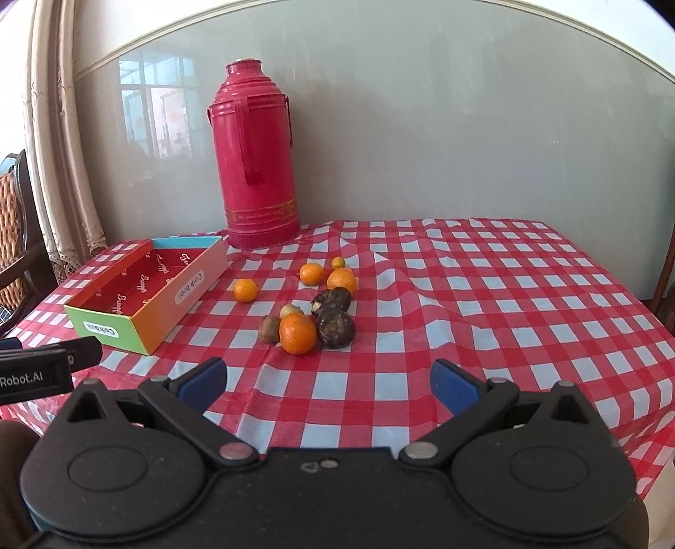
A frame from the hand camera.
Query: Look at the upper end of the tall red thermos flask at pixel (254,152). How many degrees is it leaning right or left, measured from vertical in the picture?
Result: Left by 6 deg
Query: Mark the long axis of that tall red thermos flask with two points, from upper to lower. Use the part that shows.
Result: (247,59) and (266,247)
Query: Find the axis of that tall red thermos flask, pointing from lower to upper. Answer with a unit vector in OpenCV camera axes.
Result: x=-0.04, y=-0.89, z=-0.46
